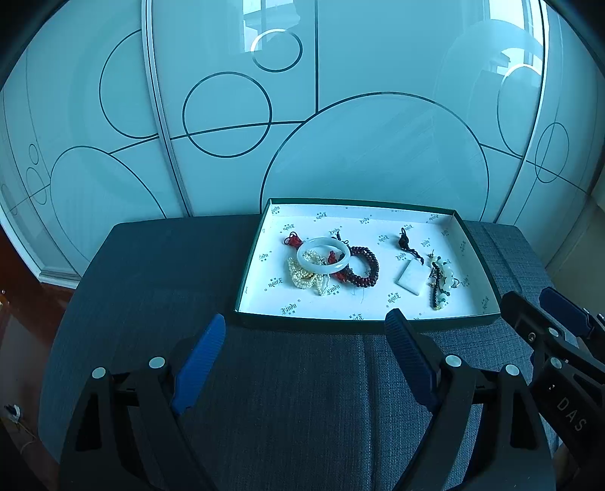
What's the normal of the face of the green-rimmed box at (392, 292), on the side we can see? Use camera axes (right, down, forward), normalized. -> [-0.02, -0.68, -0.73]
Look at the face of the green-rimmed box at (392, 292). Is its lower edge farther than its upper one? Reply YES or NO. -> NO
